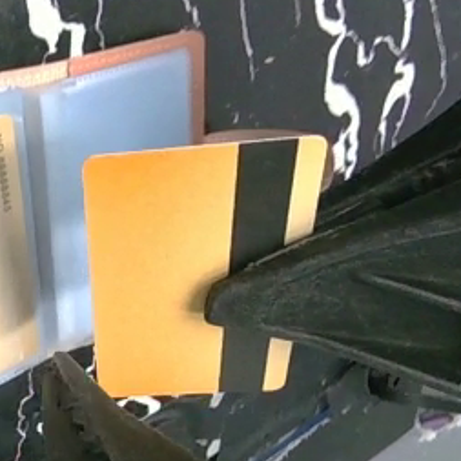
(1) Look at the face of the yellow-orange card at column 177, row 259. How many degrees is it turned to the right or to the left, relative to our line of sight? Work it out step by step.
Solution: Normal (right, down, forward): x=0.21, y=0.52, z=-0.83
Result: to the right by 11 degrees
